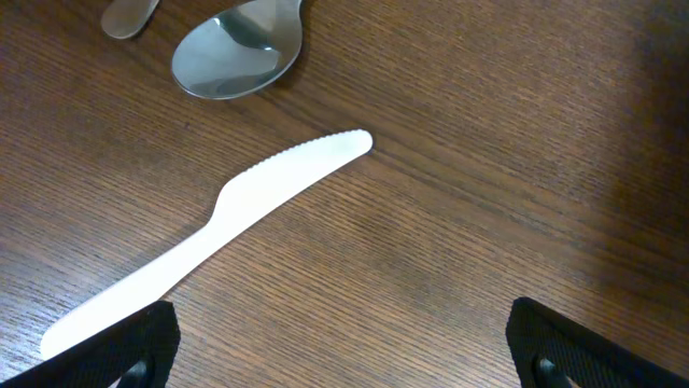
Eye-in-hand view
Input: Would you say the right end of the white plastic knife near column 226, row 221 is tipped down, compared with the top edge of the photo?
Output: Nope
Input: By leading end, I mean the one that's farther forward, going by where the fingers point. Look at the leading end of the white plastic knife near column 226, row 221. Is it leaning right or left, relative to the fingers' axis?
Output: Right
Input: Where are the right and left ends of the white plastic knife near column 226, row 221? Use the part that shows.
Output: column 360, row 120 and column 44, row 359
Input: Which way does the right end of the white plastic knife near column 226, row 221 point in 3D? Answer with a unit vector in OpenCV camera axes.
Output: x=0.80, y=-0.60, z=0.02
